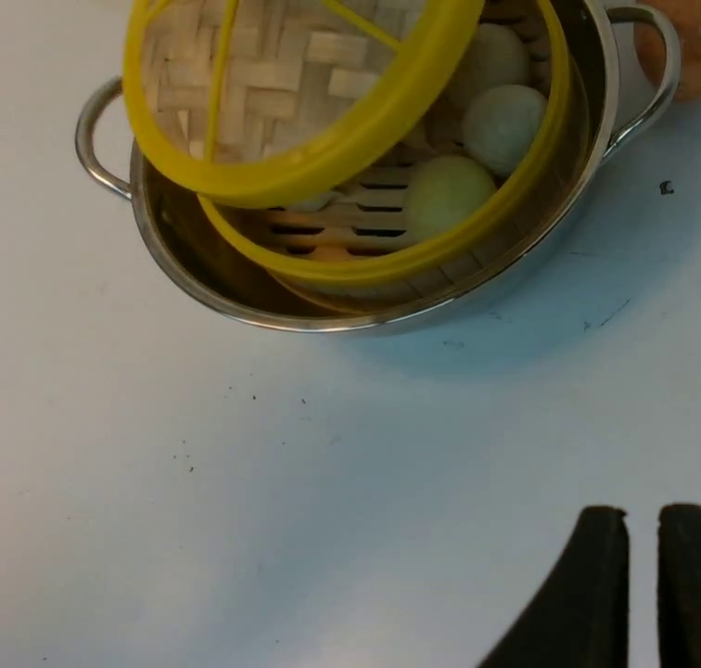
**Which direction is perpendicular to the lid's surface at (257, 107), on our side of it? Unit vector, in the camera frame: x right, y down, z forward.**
[-0.49, -0.20, -0.85]

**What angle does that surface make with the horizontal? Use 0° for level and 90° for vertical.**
12°.

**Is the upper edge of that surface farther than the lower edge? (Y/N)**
Y

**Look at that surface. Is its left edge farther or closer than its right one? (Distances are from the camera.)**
Farther.

